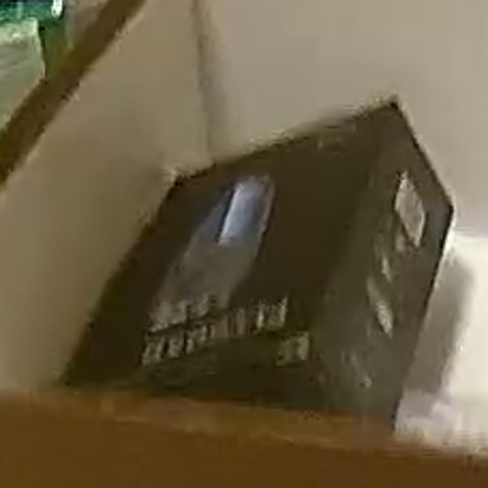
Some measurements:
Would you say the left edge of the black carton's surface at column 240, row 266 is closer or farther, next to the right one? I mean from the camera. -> farther
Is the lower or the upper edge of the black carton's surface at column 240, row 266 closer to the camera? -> the lower edge
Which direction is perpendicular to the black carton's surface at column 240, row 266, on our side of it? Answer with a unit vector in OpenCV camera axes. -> x=-0.46, y=-0.79, z=-0.40
